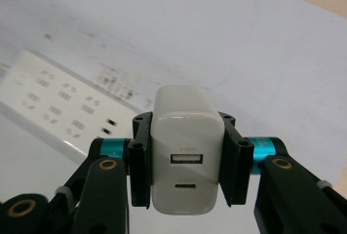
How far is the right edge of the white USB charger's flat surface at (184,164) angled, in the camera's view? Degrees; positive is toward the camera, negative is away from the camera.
-8
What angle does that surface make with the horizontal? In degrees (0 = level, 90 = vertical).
28 degrees.
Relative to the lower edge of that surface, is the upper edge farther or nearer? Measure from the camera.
Nearer.
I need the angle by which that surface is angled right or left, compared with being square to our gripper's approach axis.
1 degree right.
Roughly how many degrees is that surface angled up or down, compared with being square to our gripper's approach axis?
0 degrees.
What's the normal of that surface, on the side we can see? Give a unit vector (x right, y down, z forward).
x=0.08, y=0.31, z=-0.95
